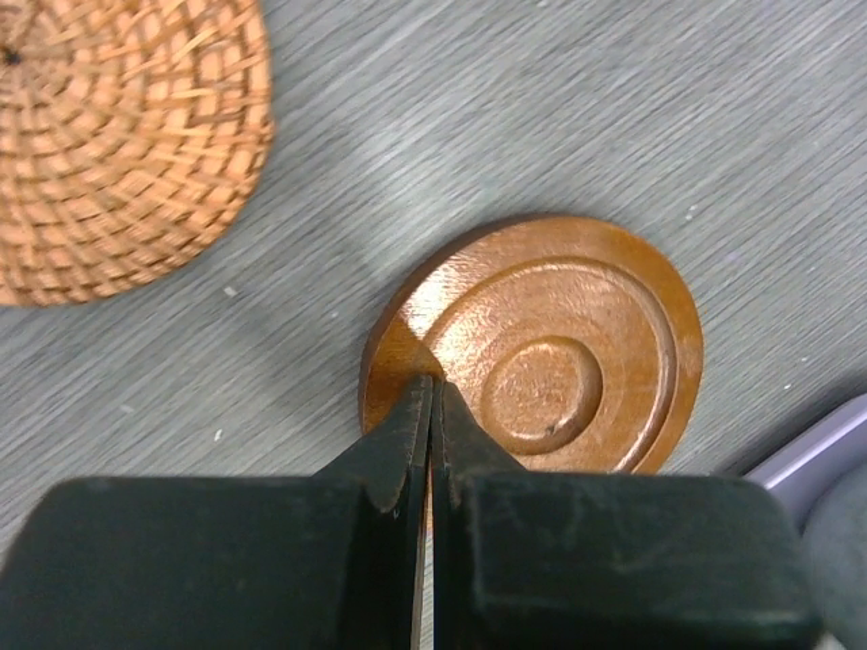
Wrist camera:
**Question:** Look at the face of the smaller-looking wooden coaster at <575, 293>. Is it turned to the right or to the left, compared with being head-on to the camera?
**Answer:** Right

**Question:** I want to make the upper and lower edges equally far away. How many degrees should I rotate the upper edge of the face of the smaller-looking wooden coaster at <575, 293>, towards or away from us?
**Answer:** Turn it away from us by 16 degrees

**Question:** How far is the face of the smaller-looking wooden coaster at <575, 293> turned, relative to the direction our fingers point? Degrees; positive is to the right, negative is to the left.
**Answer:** 15

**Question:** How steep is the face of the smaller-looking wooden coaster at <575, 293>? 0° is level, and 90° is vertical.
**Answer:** 2 degrees

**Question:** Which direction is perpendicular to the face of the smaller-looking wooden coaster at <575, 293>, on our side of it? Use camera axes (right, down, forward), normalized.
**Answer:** x=0.22, y=0.30, z=-0.93

